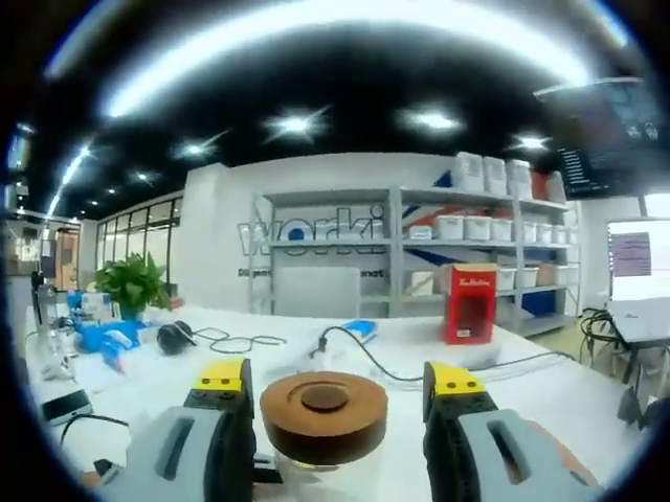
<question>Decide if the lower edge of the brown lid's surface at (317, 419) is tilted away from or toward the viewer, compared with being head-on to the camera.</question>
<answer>toward</answer>
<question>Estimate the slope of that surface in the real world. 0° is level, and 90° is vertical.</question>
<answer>1 deg</answer>
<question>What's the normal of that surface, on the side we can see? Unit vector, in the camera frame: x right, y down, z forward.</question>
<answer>(-0.01, -1.00, 0.06)</answer>
